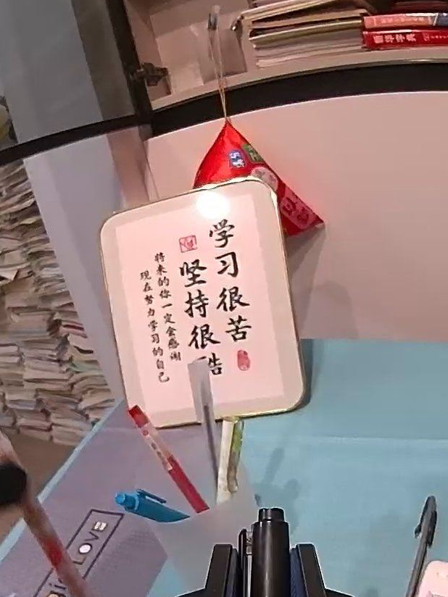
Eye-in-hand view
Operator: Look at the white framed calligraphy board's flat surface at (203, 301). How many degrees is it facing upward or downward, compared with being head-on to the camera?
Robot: 2 degrees up
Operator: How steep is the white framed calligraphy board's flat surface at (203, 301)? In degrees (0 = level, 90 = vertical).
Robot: 65 degrees
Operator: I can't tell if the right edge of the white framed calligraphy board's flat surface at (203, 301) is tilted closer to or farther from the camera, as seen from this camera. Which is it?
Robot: closer
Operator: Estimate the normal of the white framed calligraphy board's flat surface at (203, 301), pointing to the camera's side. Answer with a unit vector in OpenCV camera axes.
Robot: [-0.22, -0.05, -0.97]
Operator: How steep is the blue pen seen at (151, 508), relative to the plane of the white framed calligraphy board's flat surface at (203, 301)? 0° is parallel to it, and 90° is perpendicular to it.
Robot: 51 degrees
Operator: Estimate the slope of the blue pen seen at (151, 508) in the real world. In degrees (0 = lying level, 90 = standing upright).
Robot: 59 degrees
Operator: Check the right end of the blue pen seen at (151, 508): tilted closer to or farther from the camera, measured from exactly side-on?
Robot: farther
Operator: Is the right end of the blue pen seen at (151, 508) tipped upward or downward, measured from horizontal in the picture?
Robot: down
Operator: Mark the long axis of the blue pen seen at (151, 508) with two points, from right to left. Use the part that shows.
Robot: (188, 519) and (115, 496)
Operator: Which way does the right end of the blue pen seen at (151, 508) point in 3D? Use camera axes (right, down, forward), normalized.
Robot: [0.50, 0.56, 0.66]
